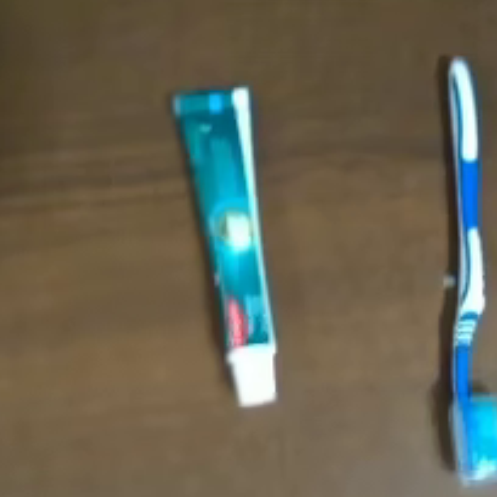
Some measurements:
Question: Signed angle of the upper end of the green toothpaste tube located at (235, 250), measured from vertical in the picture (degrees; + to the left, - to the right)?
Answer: 10

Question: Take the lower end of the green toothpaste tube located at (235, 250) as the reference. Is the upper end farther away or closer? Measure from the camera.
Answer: farther away

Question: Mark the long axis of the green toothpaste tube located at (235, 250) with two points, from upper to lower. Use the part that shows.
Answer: (208, 89) and (261, 404)

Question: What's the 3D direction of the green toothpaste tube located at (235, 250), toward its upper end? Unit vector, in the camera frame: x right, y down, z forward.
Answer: (-0.16, -0.93, 0.33)

